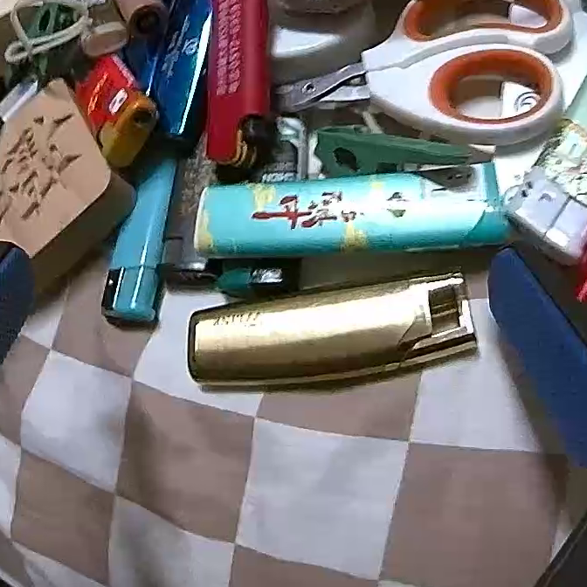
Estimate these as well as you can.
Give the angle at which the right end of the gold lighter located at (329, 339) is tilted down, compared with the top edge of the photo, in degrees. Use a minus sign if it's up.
-9

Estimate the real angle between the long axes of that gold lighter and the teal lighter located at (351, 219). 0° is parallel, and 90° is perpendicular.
13°

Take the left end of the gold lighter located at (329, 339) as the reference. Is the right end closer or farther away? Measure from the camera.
Closer

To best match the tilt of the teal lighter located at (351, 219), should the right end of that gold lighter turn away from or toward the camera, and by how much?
0°

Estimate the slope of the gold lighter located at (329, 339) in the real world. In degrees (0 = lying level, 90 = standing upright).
2°

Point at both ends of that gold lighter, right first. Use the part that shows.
(471, 311) and (186, 356)

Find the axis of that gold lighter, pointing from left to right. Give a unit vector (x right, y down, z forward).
(0.95, -0.16, -0.27)

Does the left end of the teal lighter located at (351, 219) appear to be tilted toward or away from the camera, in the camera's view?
Away from the camera

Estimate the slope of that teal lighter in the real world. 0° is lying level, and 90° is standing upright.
3°

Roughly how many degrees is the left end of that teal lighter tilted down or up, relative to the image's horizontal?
0°

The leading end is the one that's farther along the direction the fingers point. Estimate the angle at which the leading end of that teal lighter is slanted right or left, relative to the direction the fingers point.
Left by 71°

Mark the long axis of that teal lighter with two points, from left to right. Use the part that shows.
(193, 217) and (507, 214)

